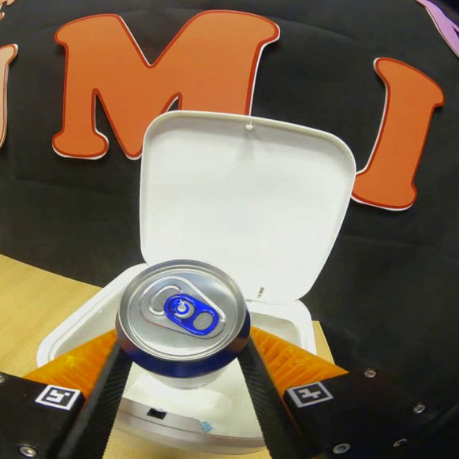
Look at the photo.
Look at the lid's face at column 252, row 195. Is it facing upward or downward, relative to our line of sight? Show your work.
Normal (right, down, forward): x=-0.18, y=0.39, z=-0.90
Result: Down.

